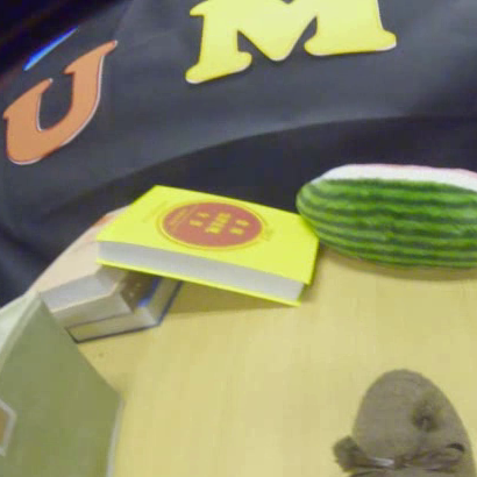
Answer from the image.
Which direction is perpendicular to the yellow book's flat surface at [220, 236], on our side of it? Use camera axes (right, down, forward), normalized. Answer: (0.21, -0.83, -0.52)
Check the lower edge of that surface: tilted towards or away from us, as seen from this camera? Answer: towards
